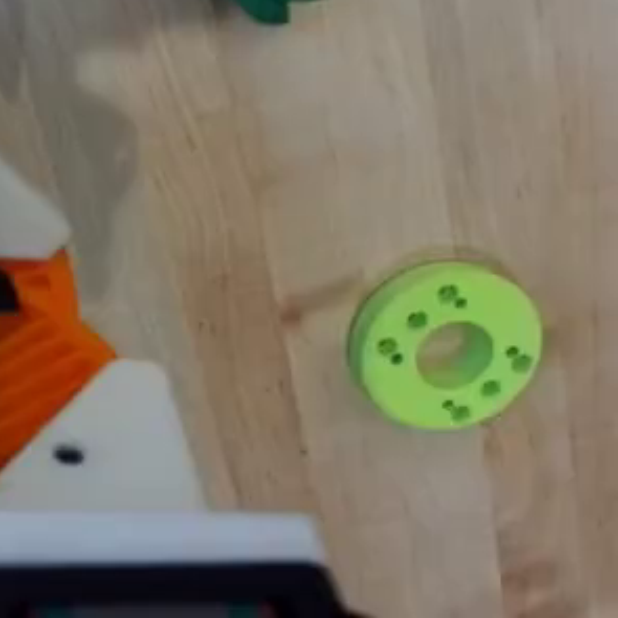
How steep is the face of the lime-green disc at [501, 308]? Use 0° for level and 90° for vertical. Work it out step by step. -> Normal (right, down, forward): (0.36, 0.37, -0.86)
Up: (0.37, 0.38, -0.85)
Result: 1 degree
